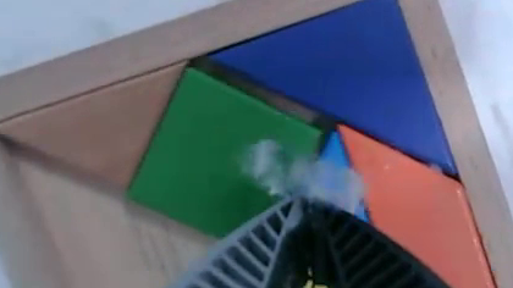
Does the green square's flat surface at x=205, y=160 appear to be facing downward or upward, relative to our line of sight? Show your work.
Normal (right, down, forward): [-0.10, 0.21, -0.97]
Result: Down.
